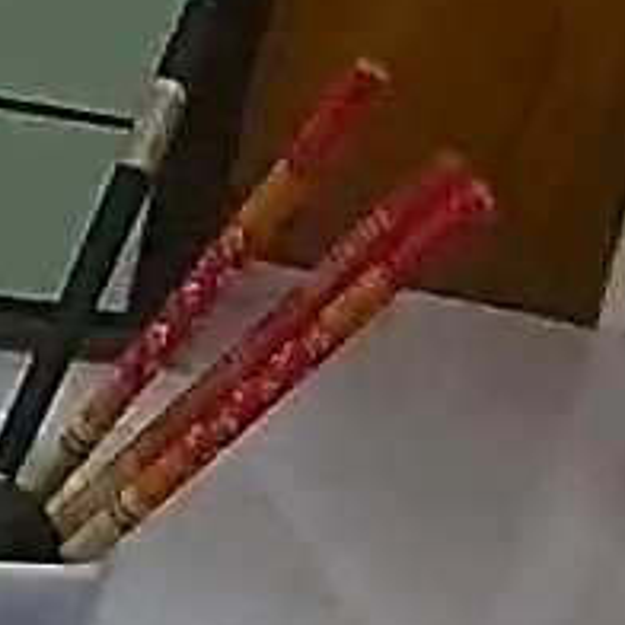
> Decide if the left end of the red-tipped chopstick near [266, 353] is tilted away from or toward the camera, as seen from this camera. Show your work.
Ends: left [63, 540]; right [464, 162]
Axis, right to left (right, down, forward): x=-0.71, y=0.64, z=0.30
Result: away from the camera
